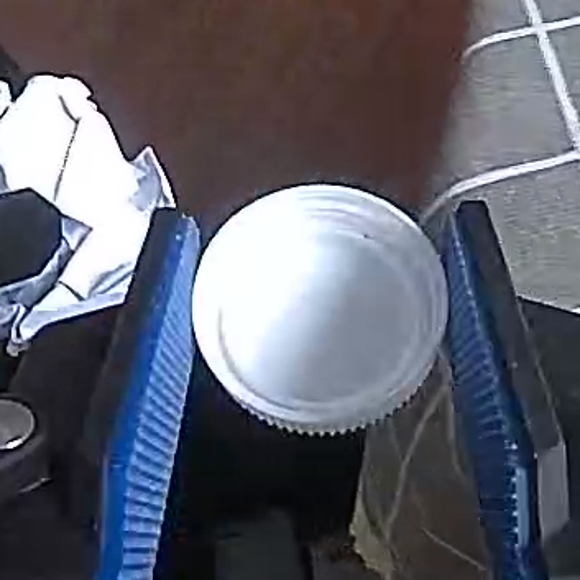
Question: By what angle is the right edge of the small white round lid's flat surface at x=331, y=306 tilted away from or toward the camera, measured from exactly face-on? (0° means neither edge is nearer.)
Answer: 2° away

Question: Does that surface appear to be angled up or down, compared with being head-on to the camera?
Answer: up

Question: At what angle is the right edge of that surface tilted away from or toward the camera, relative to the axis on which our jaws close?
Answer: 1° away

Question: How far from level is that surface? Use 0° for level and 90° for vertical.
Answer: 20°

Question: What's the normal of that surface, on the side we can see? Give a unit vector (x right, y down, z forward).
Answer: x=-0.01, y=-0.24, z=-0.97

